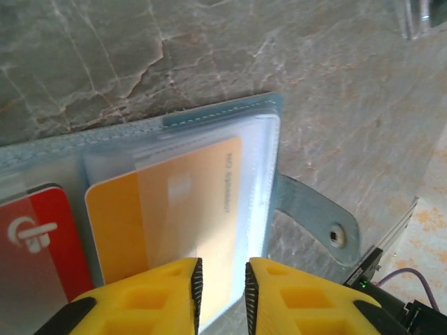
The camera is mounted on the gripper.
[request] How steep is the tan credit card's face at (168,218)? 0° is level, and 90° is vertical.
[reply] 4 deg
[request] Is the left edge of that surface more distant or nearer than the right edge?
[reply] nearer
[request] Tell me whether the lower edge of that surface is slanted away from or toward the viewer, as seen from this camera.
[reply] away
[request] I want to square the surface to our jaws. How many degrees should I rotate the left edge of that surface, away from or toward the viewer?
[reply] turn it away from the viewer by 46 deg
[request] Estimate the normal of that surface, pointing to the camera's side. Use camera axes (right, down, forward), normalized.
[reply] [0.72, 0.32, -0.62]
